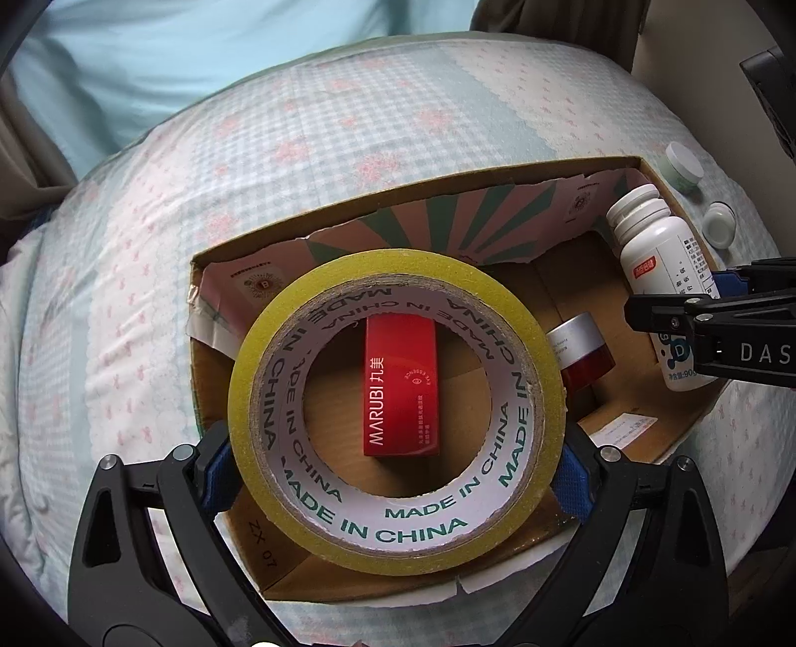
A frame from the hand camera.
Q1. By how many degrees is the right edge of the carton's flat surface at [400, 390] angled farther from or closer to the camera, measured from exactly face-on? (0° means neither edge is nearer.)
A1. farther by 3°

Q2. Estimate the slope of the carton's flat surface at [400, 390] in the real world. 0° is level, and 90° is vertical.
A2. 6°

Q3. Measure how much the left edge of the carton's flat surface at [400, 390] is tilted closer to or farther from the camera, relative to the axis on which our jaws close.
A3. closer by 2°

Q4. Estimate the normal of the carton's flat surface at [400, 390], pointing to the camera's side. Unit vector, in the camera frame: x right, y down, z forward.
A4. x=0.04, y=-0.34, z=-0.94

